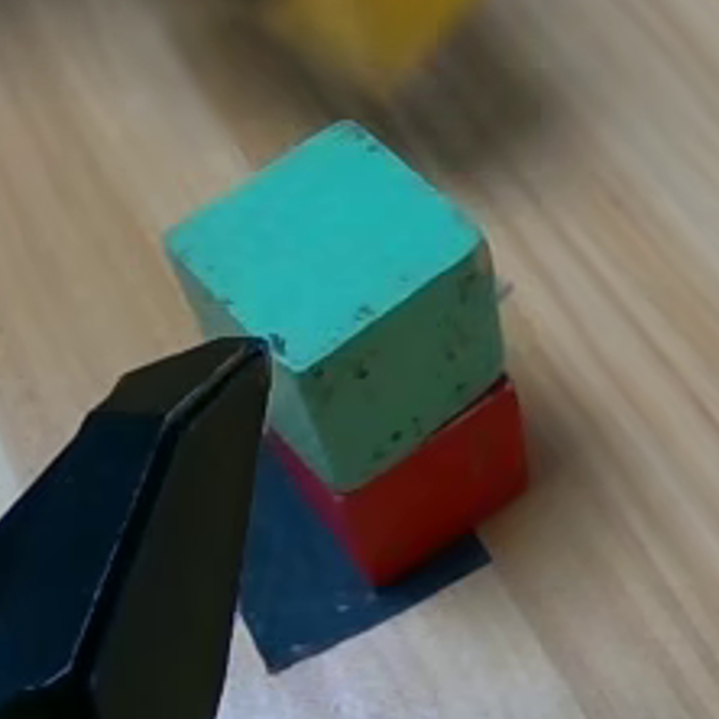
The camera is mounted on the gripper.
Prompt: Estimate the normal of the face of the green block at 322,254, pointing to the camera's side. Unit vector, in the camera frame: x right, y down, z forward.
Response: (-0.19, -0.58, -0.79)

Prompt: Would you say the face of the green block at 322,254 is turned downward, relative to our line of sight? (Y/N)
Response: N

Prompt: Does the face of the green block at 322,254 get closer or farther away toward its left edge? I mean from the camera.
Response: farther away

